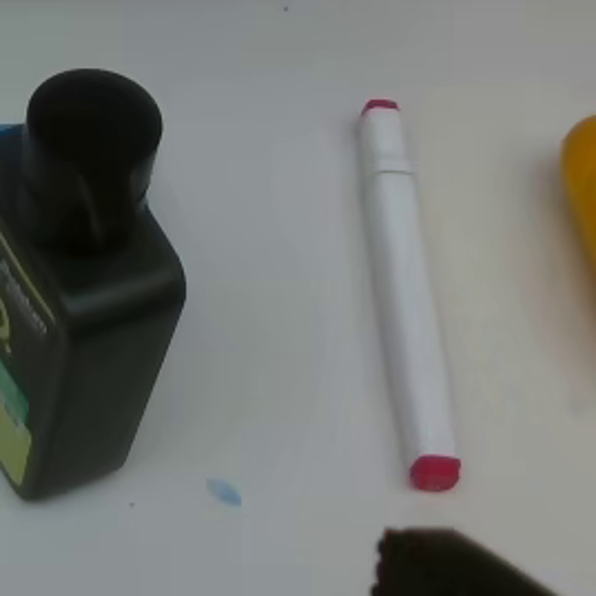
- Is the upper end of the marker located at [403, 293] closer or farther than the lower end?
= farther
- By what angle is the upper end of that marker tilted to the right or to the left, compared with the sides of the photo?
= left by 9 degrees
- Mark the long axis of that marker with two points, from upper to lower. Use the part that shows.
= [374, 100] and [433, 491]
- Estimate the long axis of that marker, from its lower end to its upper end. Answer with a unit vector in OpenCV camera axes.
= [-0.07, -0.82, 0.57]
